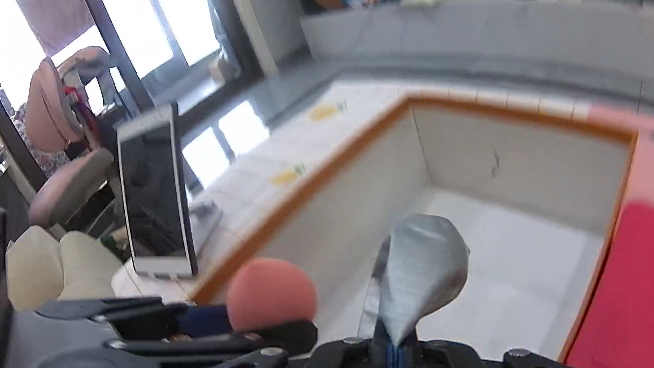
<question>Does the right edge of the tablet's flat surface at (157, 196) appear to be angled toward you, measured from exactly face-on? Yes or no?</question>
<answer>Yes</answer>
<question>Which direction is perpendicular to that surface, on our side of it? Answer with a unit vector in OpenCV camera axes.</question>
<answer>x=-0.46, y=0.08, z=-0.89</answer>
